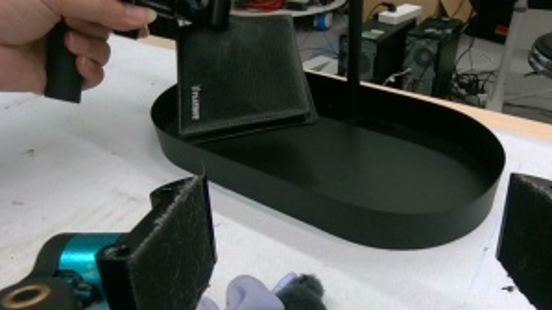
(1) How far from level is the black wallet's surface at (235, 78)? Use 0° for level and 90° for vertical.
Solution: 30 deg
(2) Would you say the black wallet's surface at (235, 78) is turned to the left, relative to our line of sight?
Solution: yes
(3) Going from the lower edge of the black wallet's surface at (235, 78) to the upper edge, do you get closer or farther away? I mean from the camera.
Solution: farther away
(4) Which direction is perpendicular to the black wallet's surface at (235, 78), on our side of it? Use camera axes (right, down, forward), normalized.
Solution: (-0.10, -0.47, -0.88)
